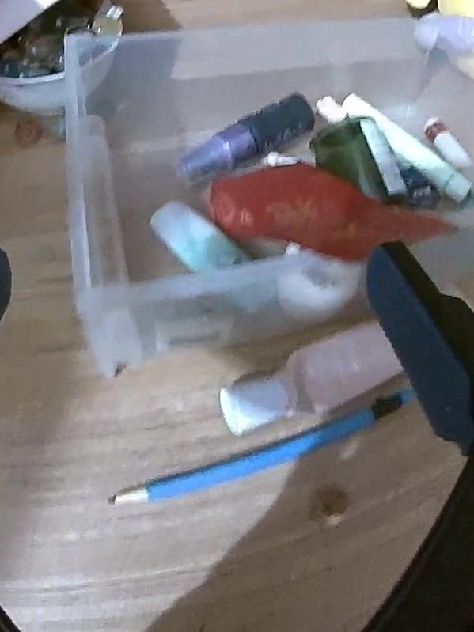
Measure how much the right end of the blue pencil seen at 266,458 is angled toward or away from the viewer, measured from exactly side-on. 14 deg away from the viewer
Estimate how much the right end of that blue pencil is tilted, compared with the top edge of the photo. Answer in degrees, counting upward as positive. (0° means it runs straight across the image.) 19
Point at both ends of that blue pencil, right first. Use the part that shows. 413,393 and 109,499
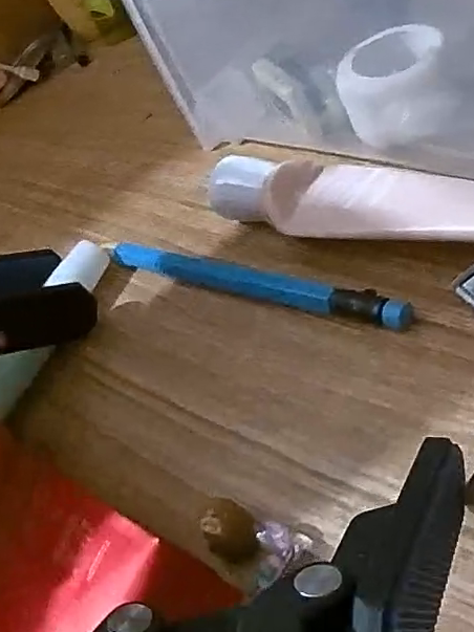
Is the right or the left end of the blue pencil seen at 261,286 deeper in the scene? The left end
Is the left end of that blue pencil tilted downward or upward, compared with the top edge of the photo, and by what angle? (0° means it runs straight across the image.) 13 deg upward
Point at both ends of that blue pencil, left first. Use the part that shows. 110,251 and 414,319
